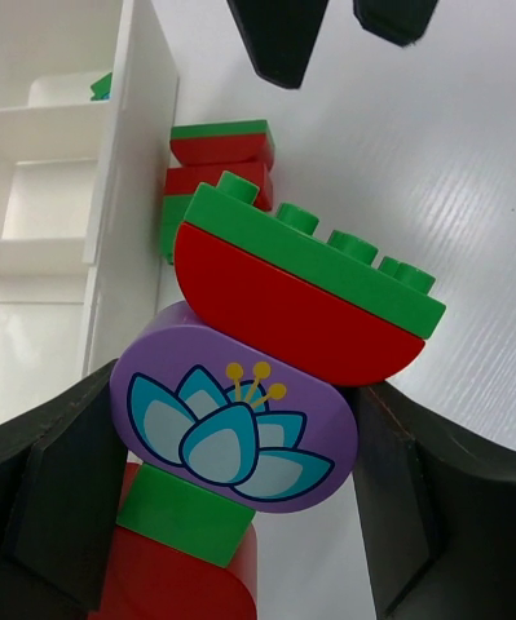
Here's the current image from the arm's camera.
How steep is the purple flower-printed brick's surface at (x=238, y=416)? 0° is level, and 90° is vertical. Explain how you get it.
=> Normal (right, down, forward): x=-0.01, y=0.25, z=-0.97
Up: x=-0.20, y=-0.23, z=-0.95
Result: 30 degrees
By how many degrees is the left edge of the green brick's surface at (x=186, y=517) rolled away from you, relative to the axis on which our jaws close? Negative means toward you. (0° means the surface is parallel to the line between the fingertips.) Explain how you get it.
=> Normal (right, down, forward): x=-0.02, y=0.18, z=-0.98
Line between the fingertips: x=1.00, y=-0.01, z=0.00
Result: 1
